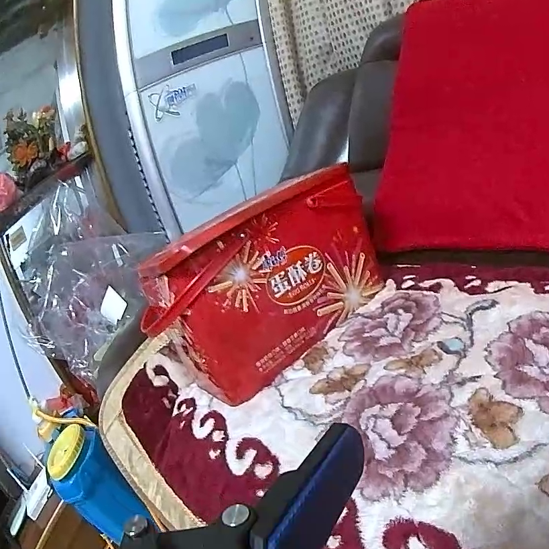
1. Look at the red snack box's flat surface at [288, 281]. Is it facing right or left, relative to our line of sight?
Right.
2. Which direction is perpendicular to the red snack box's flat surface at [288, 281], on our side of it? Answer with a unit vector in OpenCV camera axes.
x=0.47, y=0.01, z=-0.88
